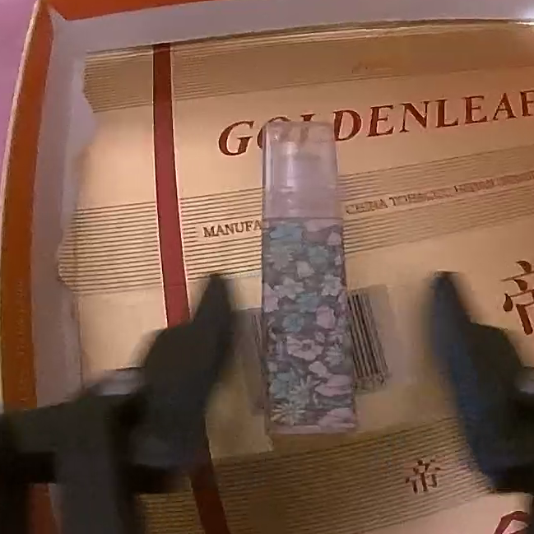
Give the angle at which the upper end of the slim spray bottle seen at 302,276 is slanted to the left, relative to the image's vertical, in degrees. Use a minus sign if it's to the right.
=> 2
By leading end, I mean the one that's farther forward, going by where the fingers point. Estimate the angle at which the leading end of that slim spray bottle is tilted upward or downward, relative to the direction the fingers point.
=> 40 degrees upward
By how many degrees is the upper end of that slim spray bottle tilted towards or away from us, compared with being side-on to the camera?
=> 23 degrees away from us
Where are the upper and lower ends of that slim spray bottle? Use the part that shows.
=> 298,118 and 309,434
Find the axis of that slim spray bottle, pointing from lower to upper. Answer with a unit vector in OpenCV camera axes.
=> x=0.00, y=-0.93, z=0.38
